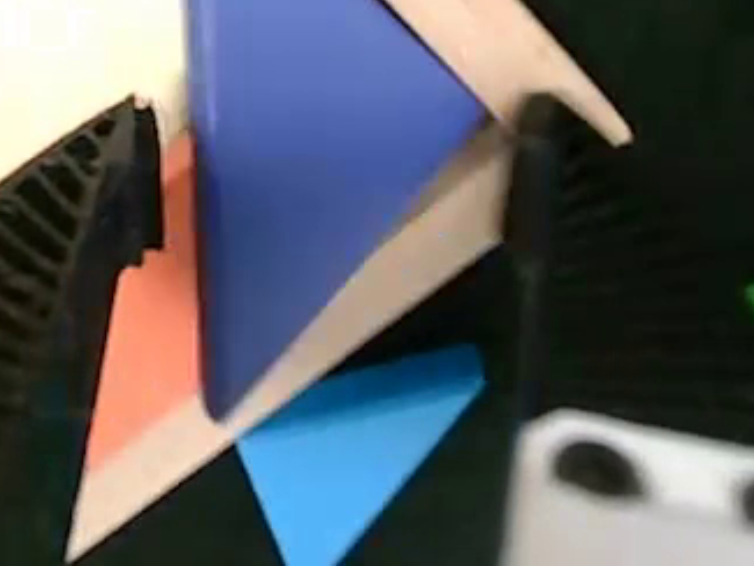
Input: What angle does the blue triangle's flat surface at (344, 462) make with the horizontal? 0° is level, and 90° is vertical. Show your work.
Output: Normal (right, down, forward): (0.15, 0.61, -0.78)
Up: (0.15, 0.58, -0.80)
Result: 2 deg
